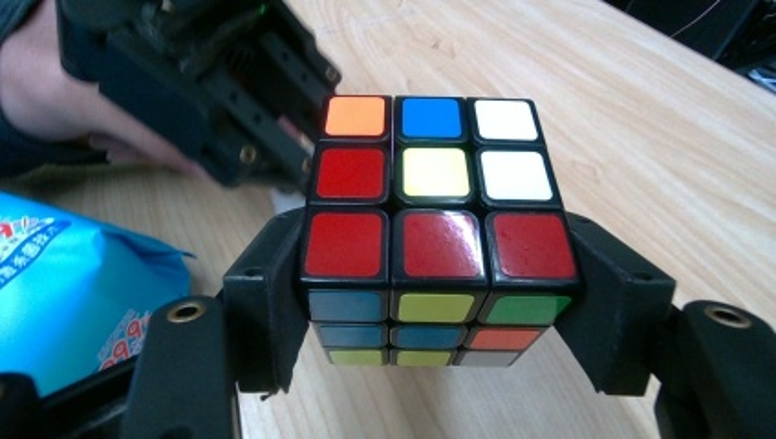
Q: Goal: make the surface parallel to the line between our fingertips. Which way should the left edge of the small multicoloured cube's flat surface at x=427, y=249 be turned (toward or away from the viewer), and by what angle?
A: 0 degrees
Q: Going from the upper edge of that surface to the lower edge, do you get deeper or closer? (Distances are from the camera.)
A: closer
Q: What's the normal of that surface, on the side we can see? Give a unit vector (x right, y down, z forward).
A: (0.01, -0.52, -0.86)
